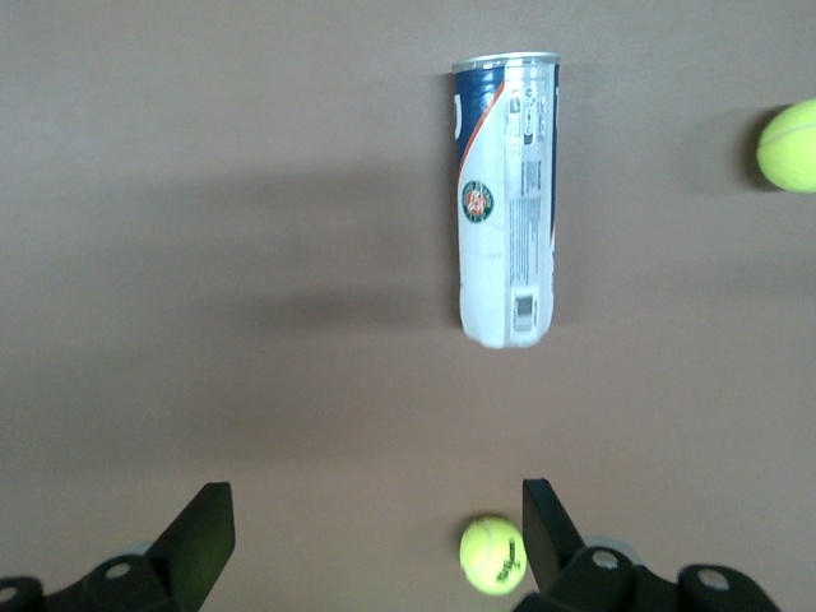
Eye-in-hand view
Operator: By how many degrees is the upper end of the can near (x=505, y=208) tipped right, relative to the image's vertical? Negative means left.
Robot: 0
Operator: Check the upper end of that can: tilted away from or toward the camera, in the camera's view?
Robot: toward
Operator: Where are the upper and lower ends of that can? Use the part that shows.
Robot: (x=505, y=53) and (x=505, y=347)
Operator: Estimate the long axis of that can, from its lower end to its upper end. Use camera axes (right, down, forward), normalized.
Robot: (-0.06, -0.95, -0.31)
